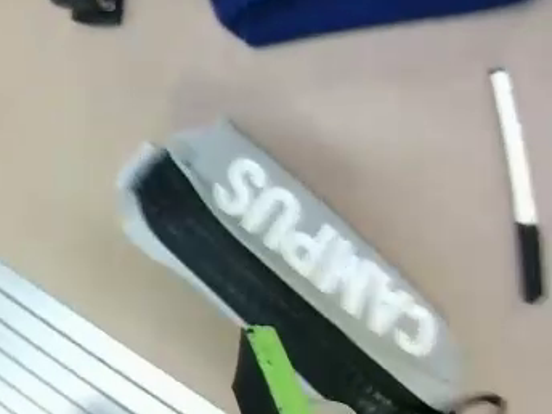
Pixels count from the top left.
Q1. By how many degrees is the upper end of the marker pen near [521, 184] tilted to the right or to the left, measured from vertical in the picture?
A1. to the left by 9°

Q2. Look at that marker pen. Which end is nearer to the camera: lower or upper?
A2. the upper end

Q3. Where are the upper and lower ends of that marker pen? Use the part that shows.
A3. [496, 69] and [534, 302]

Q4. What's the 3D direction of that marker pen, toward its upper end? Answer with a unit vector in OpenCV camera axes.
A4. (-0.24, -0.96, -0.14)

